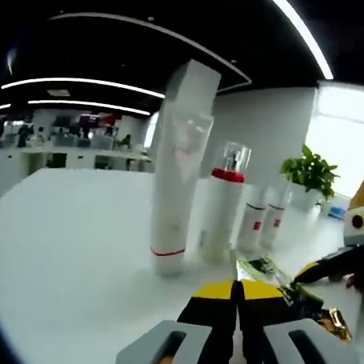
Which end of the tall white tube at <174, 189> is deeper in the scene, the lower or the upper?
Lower
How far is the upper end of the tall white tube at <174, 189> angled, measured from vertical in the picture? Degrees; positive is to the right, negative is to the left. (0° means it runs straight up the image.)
9
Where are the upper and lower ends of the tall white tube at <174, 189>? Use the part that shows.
<192, 106> and <166, 275>
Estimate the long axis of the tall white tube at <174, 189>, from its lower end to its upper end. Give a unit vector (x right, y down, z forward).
(0.17, -0.98, -0.12)
